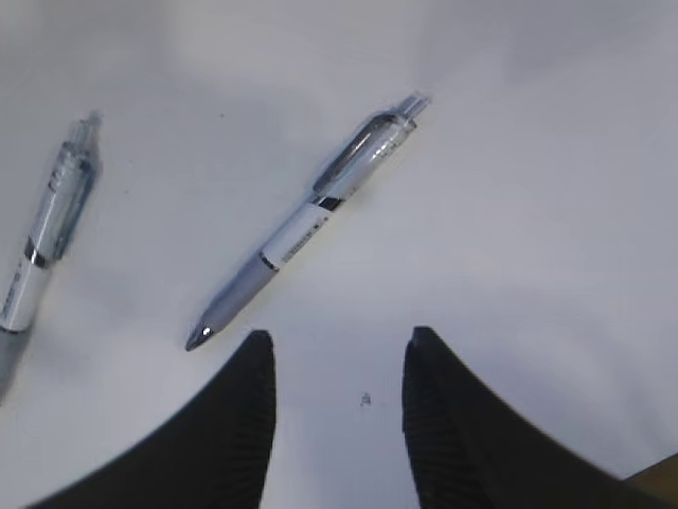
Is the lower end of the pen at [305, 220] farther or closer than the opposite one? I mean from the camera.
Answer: Farther.
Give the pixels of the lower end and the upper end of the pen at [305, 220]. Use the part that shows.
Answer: [187, 351] and [420, 91]
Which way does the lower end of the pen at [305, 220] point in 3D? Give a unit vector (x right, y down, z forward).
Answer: (-0.67, 0.73, 0.16)
